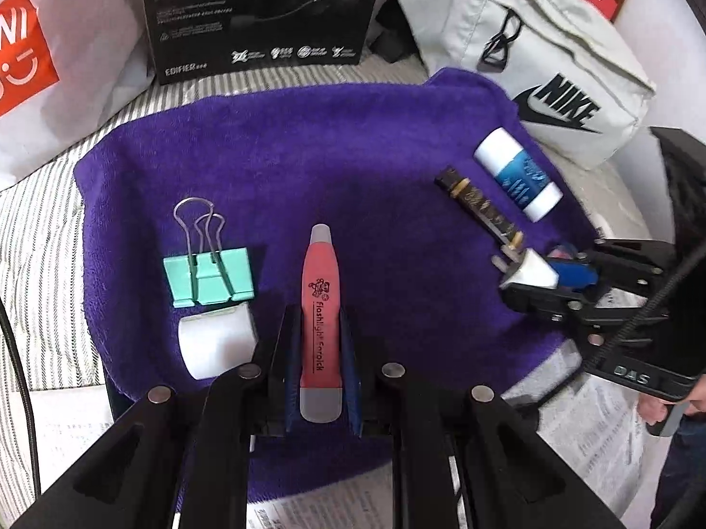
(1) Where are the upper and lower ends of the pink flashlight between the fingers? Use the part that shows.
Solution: [320, 224] and [321, 423]
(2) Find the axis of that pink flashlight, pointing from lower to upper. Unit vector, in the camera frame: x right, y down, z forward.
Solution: [-0.05, -0.93, 0.35]
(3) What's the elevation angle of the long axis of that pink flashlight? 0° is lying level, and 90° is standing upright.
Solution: 1 deg
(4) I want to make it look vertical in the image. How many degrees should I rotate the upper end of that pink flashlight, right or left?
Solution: 0 deg
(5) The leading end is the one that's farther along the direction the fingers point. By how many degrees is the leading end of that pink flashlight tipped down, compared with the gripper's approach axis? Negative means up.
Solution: -49
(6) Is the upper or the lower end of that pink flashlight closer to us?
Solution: lower
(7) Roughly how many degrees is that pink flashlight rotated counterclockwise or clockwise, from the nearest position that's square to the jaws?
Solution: 0 deg
